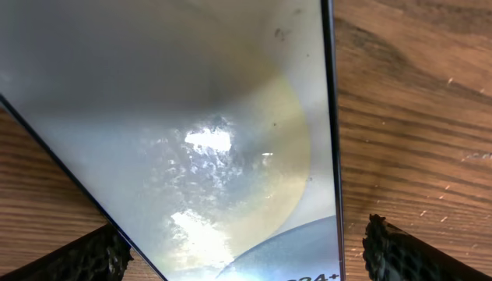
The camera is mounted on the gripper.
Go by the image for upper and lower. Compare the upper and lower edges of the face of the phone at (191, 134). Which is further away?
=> lower
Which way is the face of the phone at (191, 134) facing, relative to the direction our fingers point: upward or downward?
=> down
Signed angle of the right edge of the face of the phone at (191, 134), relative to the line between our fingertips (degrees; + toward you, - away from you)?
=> -4
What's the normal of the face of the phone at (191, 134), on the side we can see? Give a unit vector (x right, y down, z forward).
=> [0.05, 0.56, -0.83]
